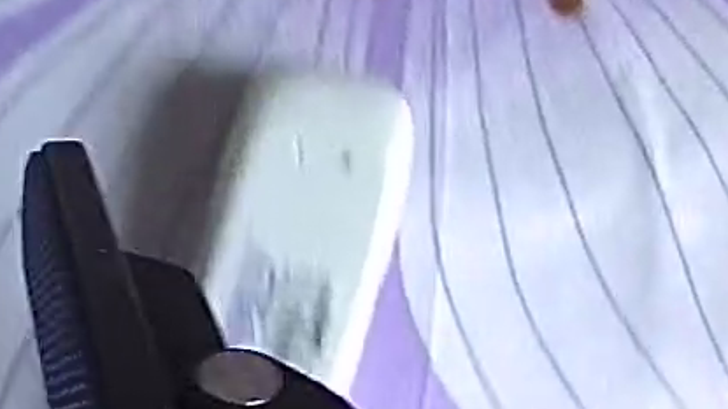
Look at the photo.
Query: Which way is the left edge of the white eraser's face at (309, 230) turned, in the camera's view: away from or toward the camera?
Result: toward
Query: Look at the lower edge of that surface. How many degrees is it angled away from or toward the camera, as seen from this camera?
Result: 0°
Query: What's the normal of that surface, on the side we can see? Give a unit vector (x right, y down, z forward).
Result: [0.20, -0.02, -0.98]
